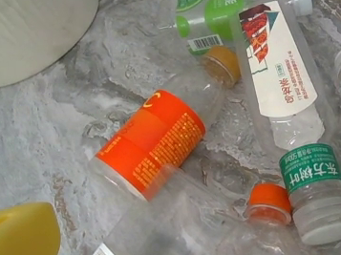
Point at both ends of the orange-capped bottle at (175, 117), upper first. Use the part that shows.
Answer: (235, 54) and (110, 185)
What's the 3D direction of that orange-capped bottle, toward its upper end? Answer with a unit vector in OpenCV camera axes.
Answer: [0.63, -0.67, 0.39]
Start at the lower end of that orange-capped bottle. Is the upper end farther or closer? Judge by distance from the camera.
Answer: farther
